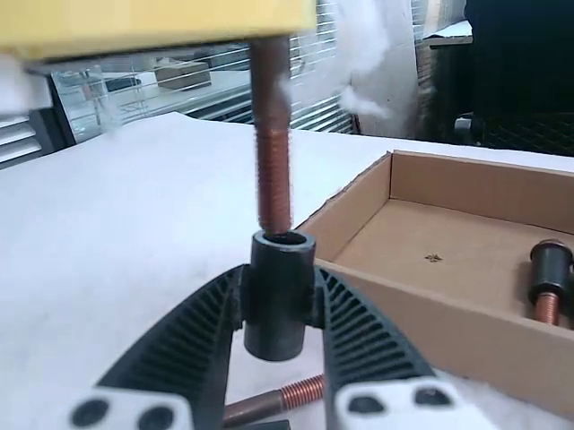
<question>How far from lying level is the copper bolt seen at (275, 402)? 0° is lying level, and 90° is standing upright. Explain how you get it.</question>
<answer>Ends: right (325, 387); left (222, 418)
Axis, left to right (right, down, forward): x=0.96, y=-0.17, z=0.24
Up: x=-0.15, y=-0.87, z=-0.47
Result: 6°</answer>
